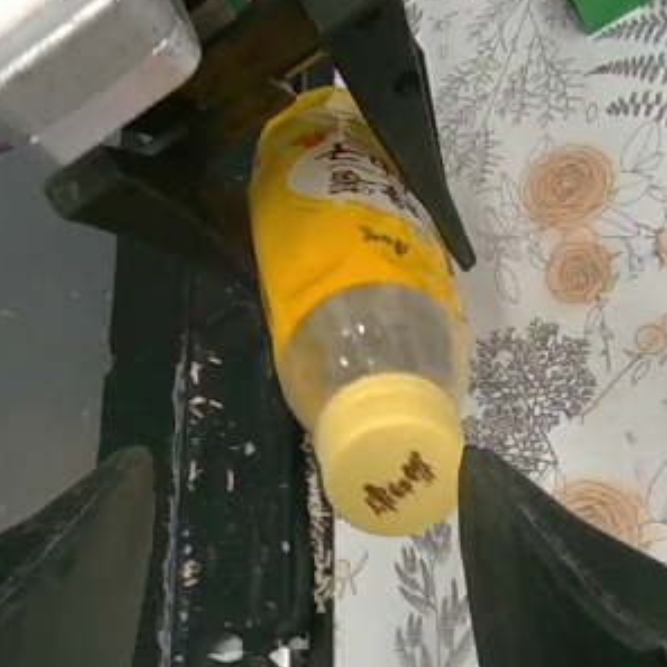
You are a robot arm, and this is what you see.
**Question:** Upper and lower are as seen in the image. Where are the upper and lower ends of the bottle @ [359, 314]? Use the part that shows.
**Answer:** [300, 94] and [417, 532]

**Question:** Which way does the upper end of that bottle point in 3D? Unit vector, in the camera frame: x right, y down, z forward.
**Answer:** [-0.14, -0.62, 0.77]

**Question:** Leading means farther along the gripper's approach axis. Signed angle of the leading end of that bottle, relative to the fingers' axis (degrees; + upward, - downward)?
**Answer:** -10

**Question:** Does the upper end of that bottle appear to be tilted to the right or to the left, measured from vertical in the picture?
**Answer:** to the left

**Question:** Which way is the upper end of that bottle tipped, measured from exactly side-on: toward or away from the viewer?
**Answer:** away from the viewer

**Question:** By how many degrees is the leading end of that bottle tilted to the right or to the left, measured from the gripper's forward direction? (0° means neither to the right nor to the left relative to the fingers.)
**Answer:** 8 degrees to the left

